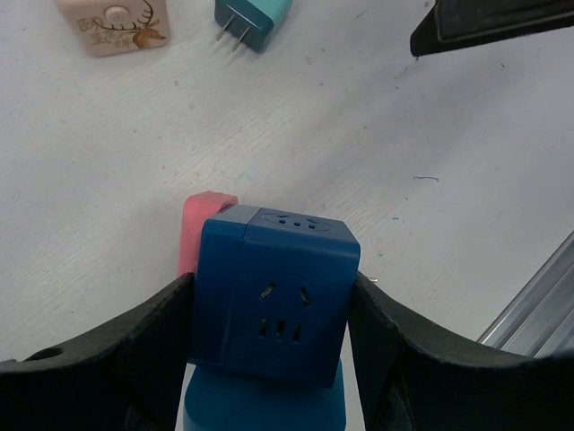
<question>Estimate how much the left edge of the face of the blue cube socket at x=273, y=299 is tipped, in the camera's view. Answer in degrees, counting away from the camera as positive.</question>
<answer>5</answer>
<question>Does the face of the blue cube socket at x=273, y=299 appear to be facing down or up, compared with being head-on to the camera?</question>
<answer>Down.</answer>
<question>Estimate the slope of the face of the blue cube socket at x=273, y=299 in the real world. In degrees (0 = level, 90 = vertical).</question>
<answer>17 degrees.</answer>
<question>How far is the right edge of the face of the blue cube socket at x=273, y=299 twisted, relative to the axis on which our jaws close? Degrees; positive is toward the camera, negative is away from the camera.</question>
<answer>2</answer>
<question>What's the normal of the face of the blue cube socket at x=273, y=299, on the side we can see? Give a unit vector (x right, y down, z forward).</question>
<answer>(-0.04, 0.07, -1.00)</answer>
